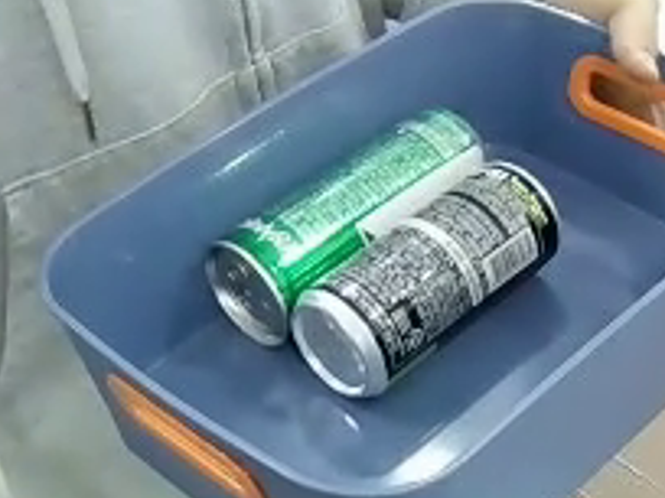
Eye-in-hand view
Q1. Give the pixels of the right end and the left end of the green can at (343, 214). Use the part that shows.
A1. (470, 125) and (219, 306)

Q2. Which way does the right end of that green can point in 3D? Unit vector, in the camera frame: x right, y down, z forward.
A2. (0.72, -0.55, 0.42)

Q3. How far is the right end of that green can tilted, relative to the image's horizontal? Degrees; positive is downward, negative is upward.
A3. -36

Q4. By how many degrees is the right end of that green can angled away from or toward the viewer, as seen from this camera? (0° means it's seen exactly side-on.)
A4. 27 degrees away

